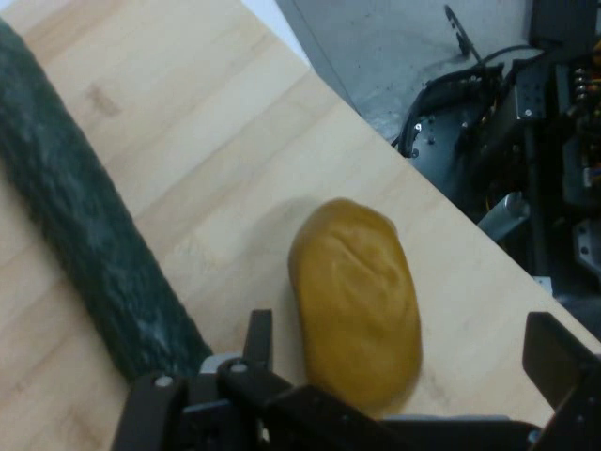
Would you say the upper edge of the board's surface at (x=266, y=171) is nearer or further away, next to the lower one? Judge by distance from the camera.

further away

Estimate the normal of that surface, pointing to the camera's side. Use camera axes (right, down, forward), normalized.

(0.04, -0.25, -0.97)

